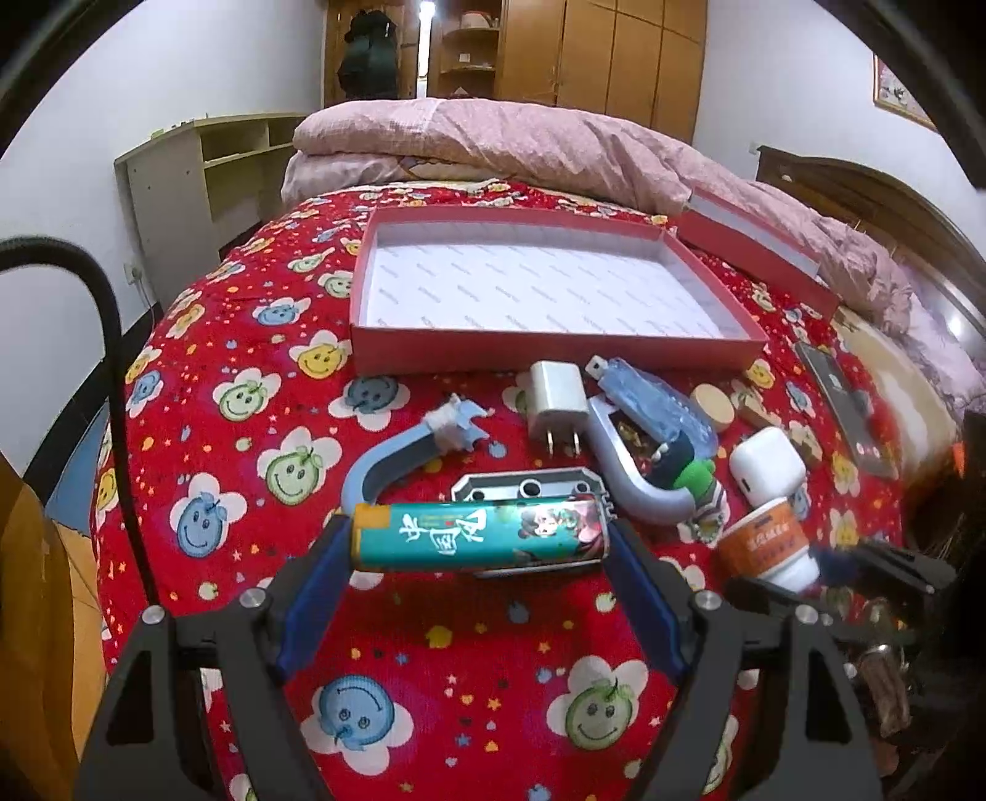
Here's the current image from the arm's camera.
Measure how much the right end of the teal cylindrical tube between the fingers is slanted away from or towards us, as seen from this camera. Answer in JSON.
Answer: {"direction": "away", "degrees": 2}
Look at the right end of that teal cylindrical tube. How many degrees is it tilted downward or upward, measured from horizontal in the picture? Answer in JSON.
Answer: {"direction": "up", "degrees": 4}
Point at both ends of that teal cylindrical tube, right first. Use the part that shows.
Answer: (606, 523) and (351, 542)
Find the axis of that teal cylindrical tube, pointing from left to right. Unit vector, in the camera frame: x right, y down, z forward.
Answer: [0.99, -0.06, 0.10]
